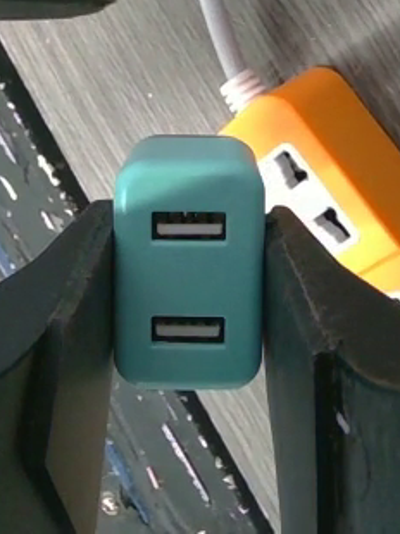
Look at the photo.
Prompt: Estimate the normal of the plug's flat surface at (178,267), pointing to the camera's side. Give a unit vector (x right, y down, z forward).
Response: [-0.01, 0.27, -0.96]

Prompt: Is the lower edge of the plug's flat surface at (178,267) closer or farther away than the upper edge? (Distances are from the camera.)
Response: farther away

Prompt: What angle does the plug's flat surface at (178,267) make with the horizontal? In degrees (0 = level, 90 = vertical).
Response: 37 degrees

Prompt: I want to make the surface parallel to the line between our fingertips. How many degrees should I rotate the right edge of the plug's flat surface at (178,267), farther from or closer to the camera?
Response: 0 degrees

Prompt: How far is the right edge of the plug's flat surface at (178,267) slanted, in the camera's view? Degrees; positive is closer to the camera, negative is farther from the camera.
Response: 2

